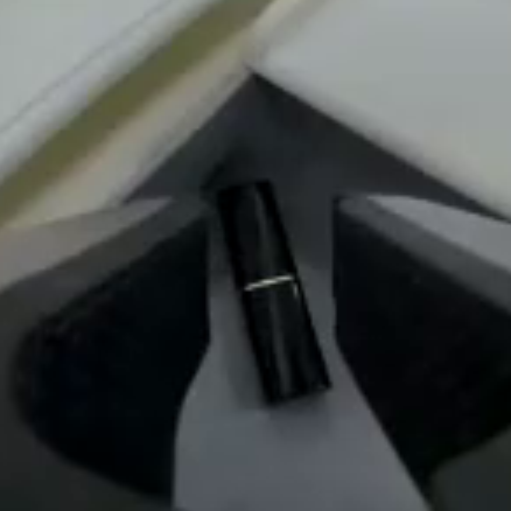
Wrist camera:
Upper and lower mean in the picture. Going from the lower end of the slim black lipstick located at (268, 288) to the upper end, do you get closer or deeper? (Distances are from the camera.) Deeper.
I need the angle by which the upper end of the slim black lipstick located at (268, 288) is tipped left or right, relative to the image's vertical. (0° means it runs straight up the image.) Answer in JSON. {"direction": "left", "degrees": 14}
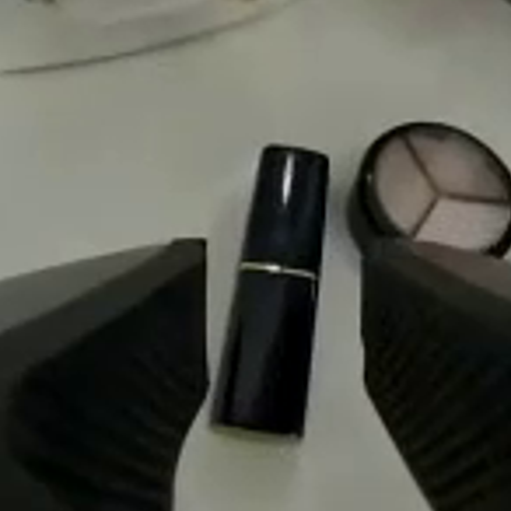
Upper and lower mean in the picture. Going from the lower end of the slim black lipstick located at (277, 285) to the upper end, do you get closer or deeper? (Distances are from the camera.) Deeper.
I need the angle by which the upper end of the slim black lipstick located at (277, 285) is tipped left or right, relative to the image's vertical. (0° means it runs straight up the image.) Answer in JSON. {"direction": "right", "degrees": 8}
